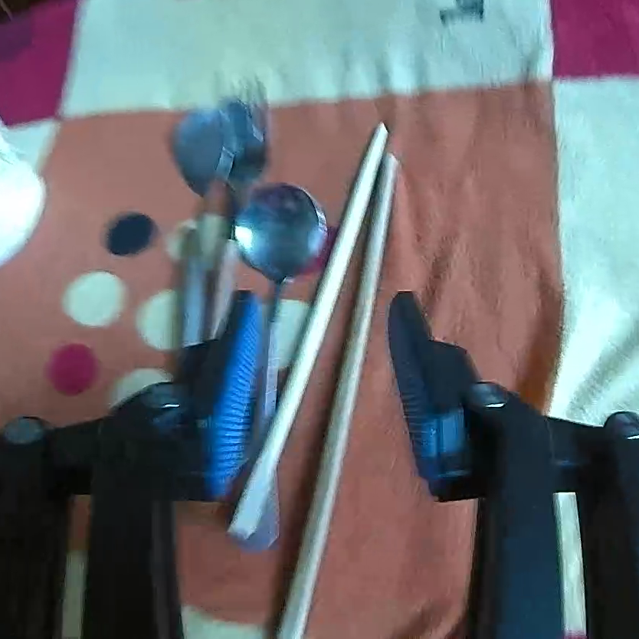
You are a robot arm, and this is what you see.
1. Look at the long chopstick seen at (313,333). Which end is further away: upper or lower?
the upper end
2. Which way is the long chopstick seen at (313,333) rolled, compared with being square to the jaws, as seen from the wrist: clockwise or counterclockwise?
clockwise
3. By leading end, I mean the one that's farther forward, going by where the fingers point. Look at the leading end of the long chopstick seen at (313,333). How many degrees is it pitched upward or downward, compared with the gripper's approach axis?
44 deg upward
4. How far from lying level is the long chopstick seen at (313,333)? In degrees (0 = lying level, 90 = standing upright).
2 deg
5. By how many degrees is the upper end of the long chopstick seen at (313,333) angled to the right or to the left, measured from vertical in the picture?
19 deg to the right
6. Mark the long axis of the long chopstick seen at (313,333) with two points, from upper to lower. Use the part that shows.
(383,123) and (238,538)
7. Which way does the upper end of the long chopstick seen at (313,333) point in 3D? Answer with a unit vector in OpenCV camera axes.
(0.31, -0.91, 0.26)
